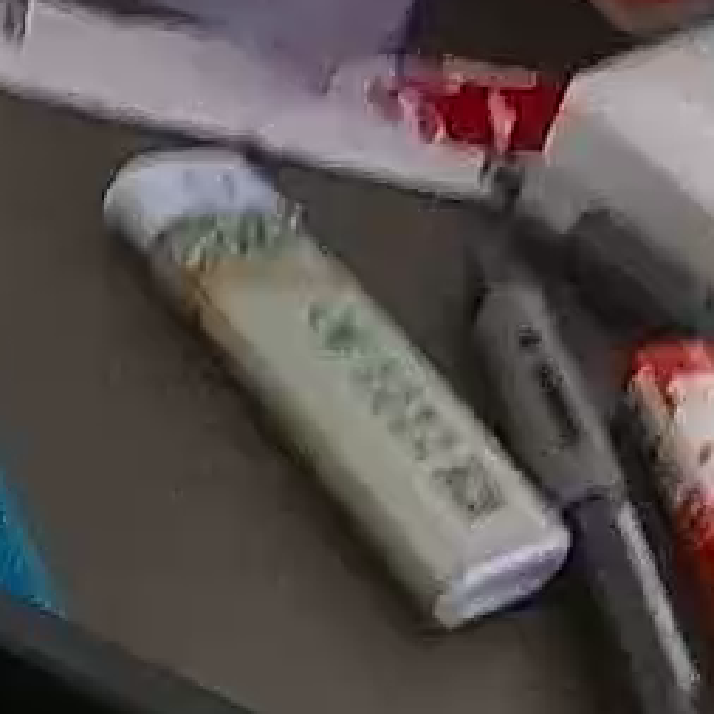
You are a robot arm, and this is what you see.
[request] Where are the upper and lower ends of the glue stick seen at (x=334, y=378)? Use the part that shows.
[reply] (x=143, y=145) and (x=514, y=618)
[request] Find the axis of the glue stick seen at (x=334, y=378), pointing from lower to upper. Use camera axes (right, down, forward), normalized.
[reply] x=-0.57, y=-0.63, z=0.54
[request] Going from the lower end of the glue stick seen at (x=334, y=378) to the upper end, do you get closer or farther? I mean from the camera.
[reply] farther
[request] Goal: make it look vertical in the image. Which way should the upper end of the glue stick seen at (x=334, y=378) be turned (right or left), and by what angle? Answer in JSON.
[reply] {"turn": "right", "degrees": 38}
